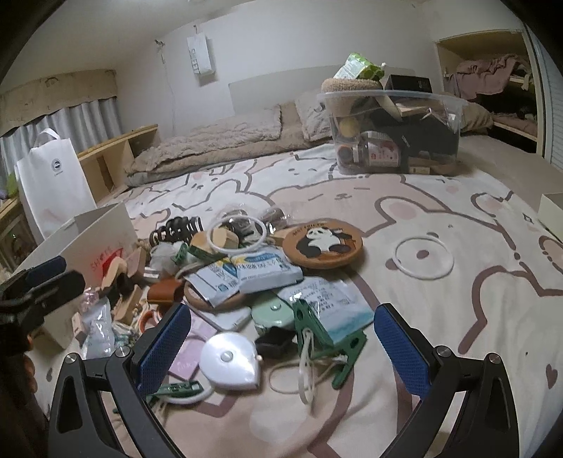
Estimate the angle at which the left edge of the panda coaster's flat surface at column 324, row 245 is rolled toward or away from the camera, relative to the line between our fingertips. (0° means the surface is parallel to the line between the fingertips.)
7 degrees away
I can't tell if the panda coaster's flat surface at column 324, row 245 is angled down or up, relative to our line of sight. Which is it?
Up
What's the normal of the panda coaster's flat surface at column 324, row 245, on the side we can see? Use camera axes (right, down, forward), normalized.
[-0.13, -0.88, -0.45]
